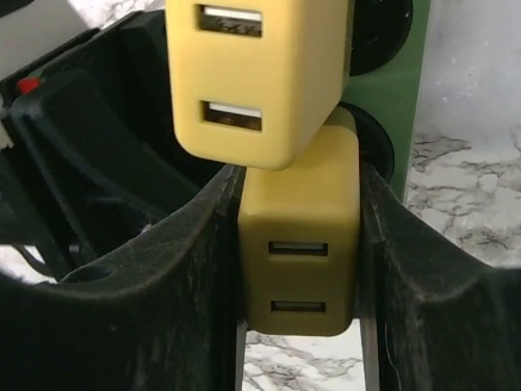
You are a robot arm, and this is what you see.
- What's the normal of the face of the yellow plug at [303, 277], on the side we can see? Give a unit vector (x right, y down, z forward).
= [-0.16, 0.57, -0.81]
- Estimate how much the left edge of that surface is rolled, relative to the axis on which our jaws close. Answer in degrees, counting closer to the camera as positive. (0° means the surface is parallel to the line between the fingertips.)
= -3
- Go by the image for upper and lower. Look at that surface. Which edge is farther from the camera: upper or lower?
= the lower edge
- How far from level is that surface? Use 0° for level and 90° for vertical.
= 34°
